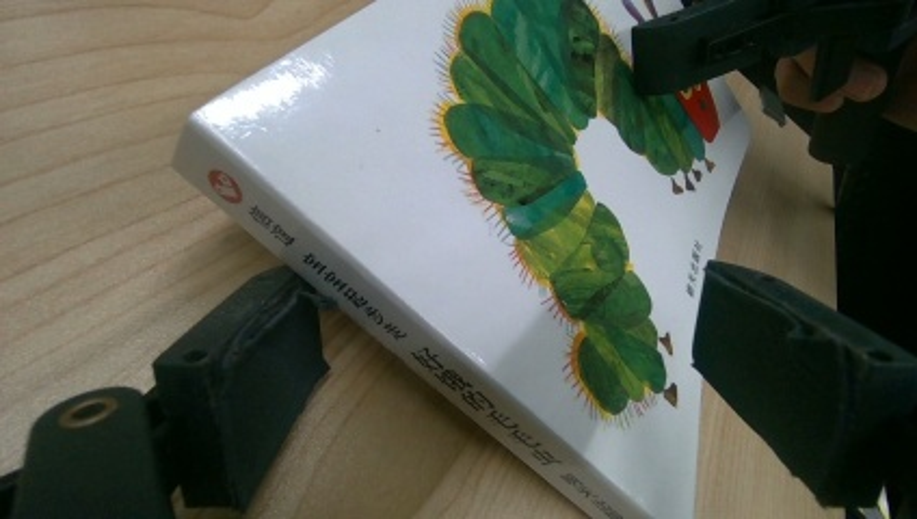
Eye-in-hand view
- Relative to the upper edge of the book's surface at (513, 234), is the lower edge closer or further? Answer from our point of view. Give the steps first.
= Normal (right, down, forward): [0.57, -0.31, -0.76]
Result: Closer
